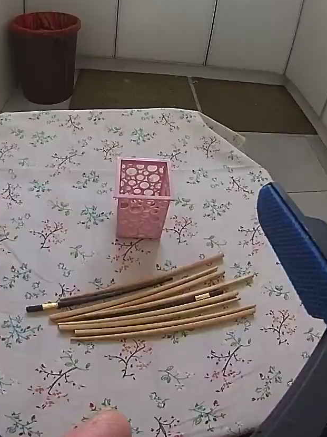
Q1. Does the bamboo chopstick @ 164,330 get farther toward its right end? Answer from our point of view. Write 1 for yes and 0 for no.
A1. 1

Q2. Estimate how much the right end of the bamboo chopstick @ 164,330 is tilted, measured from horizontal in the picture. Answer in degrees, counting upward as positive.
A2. 9

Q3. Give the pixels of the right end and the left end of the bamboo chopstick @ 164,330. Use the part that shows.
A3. 256,308 and 70,339

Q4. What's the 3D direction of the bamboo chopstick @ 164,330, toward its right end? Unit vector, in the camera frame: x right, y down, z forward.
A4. [0.96, -0.10, 0.25]

